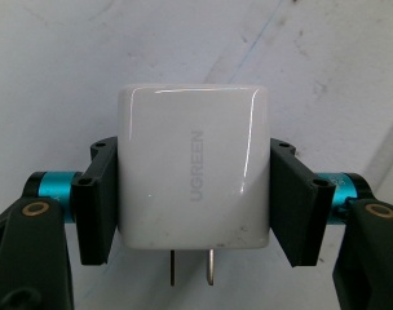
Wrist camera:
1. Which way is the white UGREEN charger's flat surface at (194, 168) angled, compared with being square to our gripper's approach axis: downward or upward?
up
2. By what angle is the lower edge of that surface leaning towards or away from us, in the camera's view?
away by 4 degrees
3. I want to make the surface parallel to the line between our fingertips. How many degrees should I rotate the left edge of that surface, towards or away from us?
0 degrees
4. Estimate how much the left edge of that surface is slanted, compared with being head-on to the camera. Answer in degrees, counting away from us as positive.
-6
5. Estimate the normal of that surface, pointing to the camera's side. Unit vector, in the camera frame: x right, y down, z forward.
[0.12, 0.03, -0.99]
